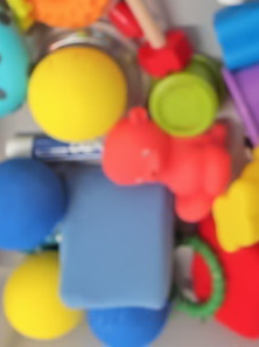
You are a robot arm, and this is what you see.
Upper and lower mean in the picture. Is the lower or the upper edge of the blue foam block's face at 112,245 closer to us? Lower
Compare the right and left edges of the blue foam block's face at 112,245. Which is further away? Left
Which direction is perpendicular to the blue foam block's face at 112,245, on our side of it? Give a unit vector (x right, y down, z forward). (-0.16, -0.31, -0.94)
